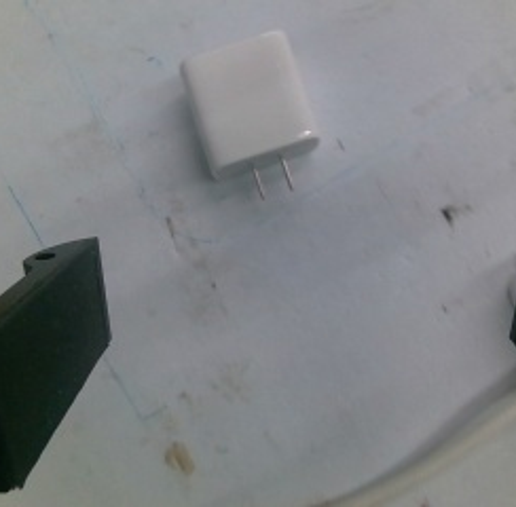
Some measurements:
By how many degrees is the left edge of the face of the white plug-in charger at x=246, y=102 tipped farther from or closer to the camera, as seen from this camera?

5° farther from the camera

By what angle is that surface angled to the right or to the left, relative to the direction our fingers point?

2° to the left

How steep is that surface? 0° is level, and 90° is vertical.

2°

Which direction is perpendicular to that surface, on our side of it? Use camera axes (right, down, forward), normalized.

[-0.06, -0.02, -1.00]

